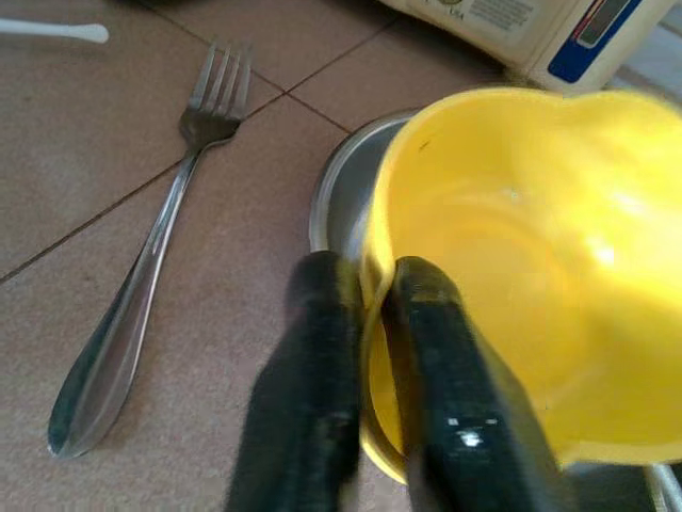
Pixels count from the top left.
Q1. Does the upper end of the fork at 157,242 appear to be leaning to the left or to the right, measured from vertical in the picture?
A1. right

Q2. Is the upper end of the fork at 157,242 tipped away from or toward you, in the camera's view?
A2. away

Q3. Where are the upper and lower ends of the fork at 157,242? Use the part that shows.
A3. 237,51 and 68,458

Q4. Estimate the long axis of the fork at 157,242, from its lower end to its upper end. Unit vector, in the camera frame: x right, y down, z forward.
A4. [0.08, -0.81, 0.58]

